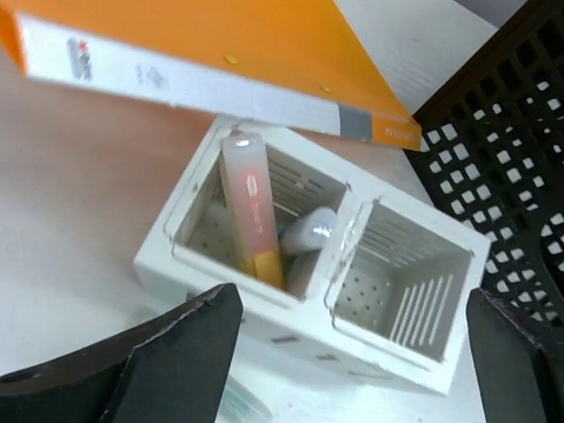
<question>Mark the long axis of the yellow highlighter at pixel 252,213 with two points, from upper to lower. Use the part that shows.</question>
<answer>237,130 and 266,292</answer>
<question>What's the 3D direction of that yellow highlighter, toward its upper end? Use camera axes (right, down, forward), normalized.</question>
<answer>x=-0.12, y=-0.89, z=-0.44</answer>
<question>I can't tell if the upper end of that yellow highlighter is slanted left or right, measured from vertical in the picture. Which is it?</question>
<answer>left</answer>
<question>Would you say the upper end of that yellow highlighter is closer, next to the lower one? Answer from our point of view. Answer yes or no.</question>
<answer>yes</answer>
